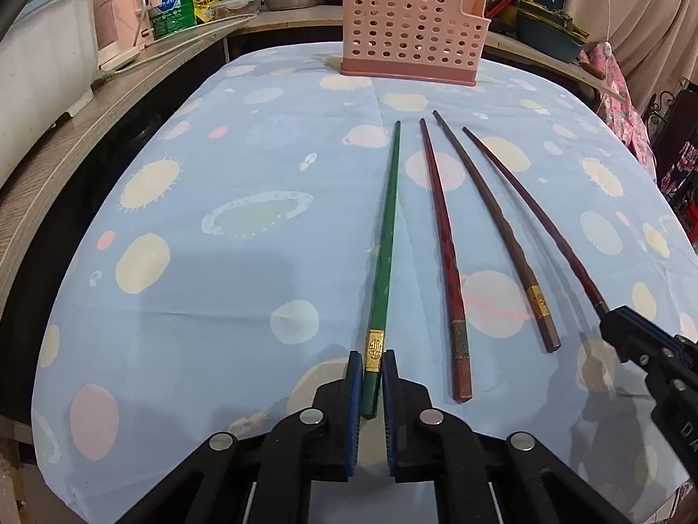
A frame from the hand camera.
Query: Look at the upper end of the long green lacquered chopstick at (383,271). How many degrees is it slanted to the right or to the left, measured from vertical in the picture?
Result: right by 6°
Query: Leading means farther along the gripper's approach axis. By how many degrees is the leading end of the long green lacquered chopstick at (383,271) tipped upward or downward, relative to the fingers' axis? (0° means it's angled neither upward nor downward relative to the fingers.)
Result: up by 43°
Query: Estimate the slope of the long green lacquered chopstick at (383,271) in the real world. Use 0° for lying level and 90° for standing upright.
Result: 1°
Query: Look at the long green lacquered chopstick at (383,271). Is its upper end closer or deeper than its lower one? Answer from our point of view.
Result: deeper
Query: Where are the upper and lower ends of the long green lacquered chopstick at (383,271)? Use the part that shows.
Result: (398,123) and (366,419)
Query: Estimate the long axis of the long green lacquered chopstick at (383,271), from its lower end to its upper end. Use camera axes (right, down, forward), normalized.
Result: x=0.15, y=-0.81, z=0.56
